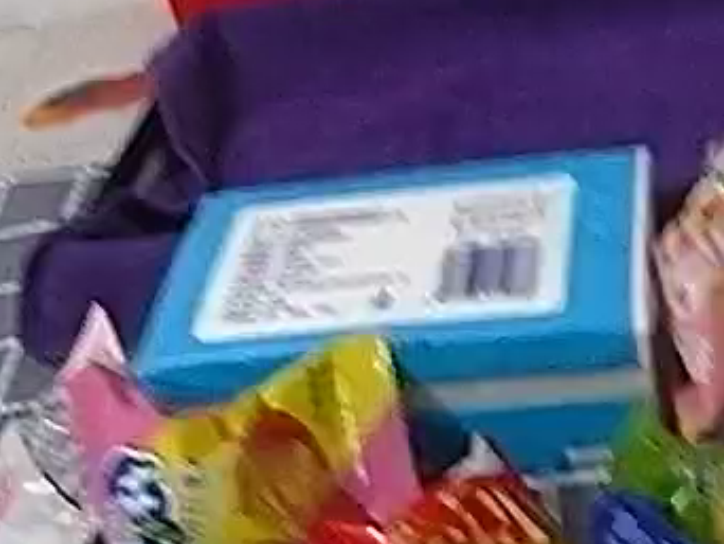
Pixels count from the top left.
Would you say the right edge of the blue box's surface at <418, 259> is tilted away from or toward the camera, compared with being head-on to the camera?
Toward.
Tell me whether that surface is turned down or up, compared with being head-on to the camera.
Up.
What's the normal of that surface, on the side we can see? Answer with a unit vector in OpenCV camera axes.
(-0.26, -0.76, -0.60)
